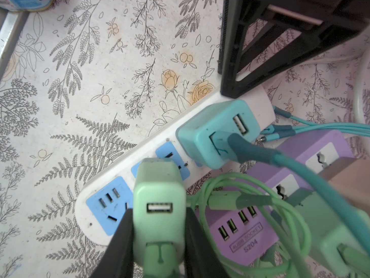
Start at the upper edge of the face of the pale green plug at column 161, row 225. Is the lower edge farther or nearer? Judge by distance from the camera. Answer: Farther.
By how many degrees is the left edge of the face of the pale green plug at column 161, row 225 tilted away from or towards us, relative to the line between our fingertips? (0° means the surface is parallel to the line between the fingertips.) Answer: Towards us by 4 deg.
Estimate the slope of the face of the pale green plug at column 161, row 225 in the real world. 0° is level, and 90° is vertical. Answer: 3 deg.
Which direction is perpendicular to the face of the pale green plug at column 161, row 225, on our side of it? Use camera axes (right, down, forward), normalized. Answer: x=0.22, y=0.09, z=-0.97
